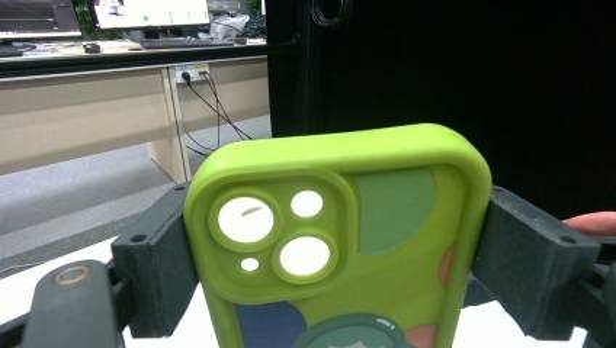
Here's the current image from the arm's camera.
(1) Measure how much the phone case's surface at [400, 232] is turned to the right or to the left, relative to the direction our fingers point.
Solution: 6° to the right
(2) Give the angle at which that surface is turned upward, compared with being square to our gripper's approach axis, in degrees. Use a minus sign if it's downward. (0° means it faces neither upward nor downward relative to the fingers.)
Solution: -4
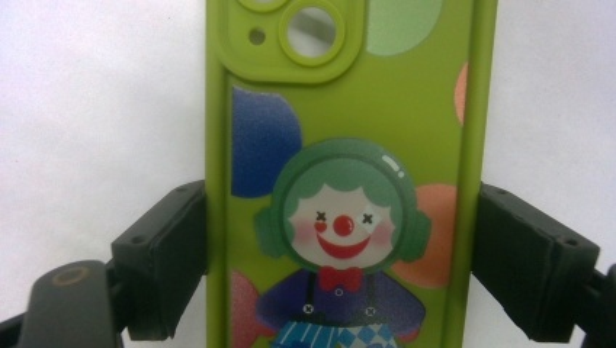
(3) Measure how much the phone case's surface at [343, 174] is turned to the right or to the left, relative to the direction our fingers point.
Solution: 1° to the left
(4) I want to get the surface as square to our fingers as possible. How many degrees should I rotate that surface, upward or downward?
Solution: turn it 11° downward
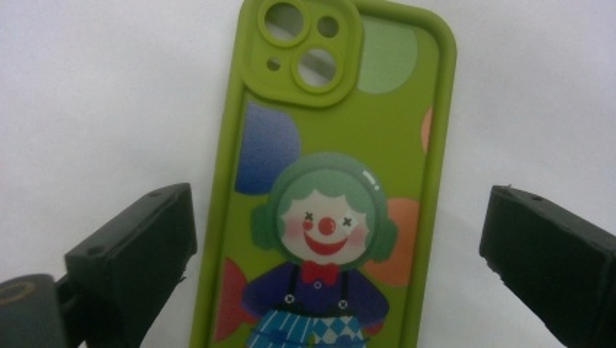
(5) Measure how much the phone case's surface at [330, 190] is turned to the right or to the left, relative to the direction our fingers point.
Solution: 6° to the right
